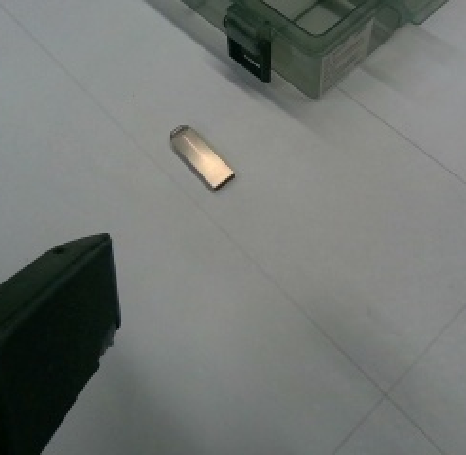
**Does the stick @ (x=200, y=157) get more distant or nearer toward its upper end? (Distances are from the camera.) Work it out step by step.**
Ends: upper (x=173, y=129); lower (x=226, y=184)
Axis, lower to upper (right, down, forward): x=-0.62, y=-0.68, z=0.41
Result: More distant.

